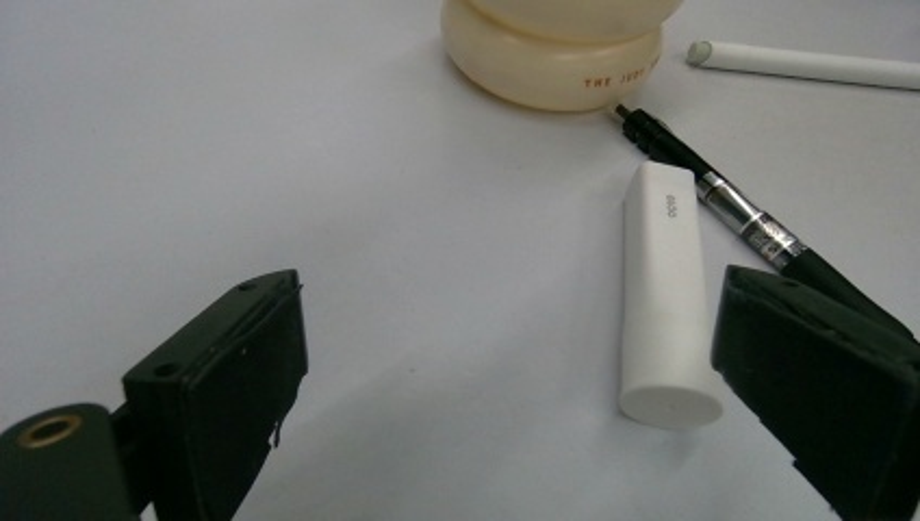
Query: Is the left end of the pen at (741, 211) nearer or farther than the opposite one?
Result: Farther
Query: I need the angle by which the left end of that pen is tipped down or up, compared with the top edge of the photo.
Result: Up by 40 degrees
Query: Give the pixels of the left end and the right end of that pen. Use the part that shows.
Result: (614, 105) and (901, 344)
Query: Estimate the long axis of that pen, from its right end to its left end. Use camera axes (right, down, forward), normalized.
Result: (-0.51, -0.71, 0.48)
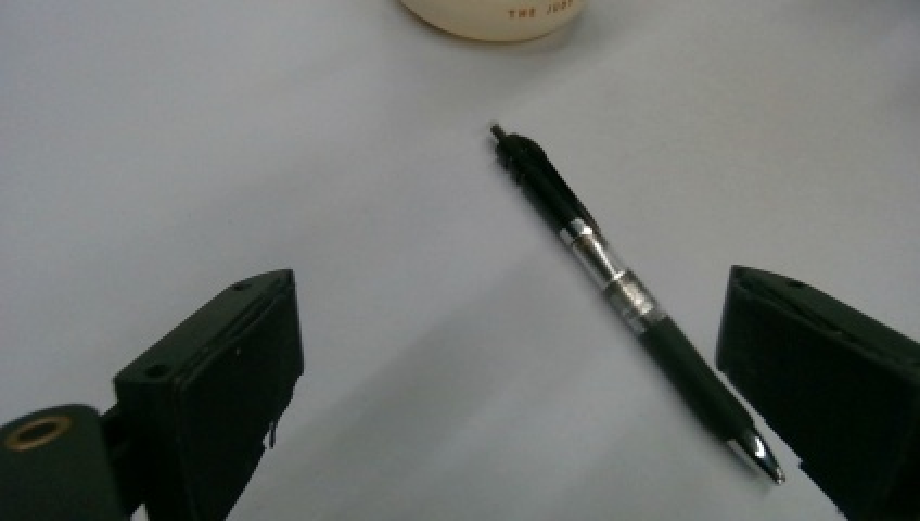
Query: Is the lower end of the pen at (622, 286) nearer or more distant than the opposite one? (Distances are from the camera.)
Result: Nearer
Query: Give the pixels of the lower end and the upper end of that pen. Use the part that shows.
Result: (777, 485) and (495, 125)
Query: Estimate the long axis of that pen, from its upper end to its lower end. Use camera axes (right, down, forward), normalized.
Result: (0.50, 0.78, -0.37)
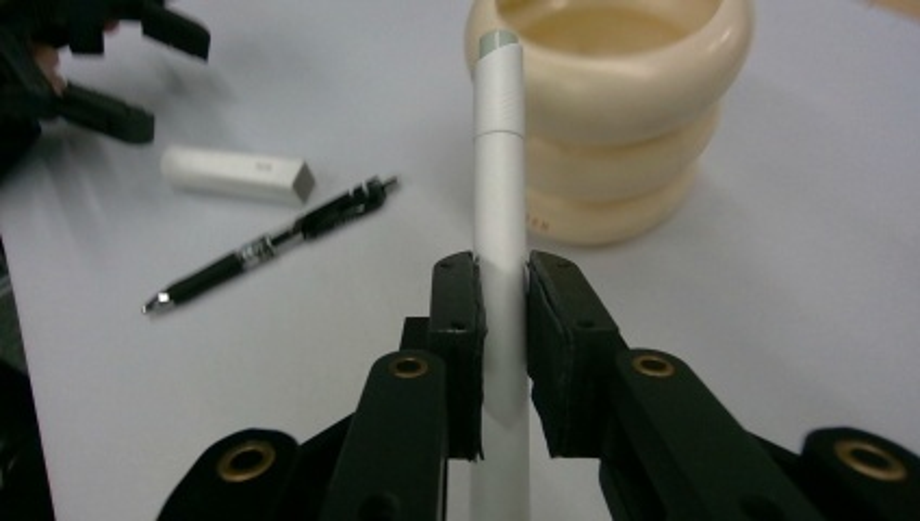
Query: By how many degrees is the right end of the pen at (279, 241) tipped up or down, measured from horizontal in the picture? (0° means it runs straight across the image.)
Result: Up by 27 degrees
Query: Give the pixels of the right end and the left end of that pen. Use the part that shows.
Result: (397, 182) and (142, 311)
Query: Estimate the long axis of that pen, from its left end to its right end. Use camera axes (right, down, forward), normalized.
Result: (0.87, -0.47, 0.15)
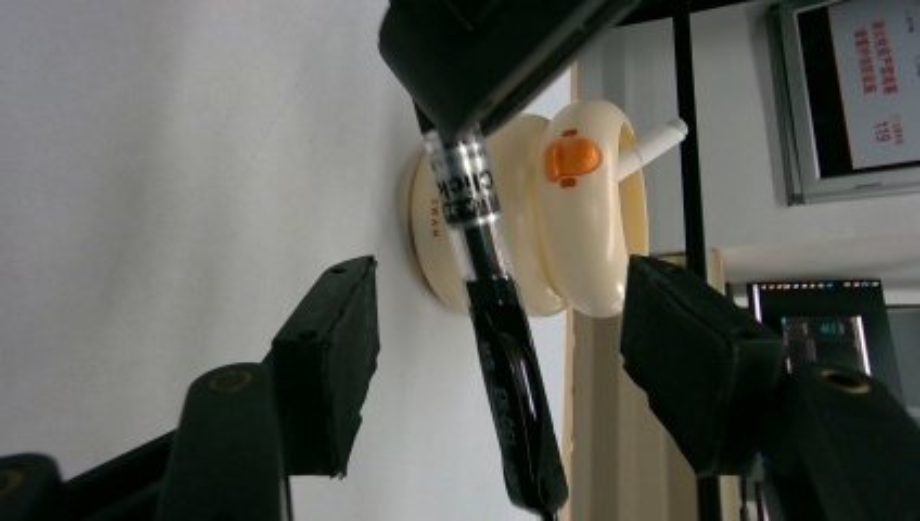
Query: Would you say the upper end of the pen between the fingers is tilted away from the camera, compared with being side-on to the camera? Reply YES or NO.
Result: NO
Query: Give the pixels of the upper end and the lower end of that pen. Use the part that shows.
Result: (445, 102) and (546, 519)
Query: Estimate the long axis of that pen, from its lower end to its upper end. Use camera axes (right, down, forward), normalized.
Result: (-0.24, -0.97, -0.08)
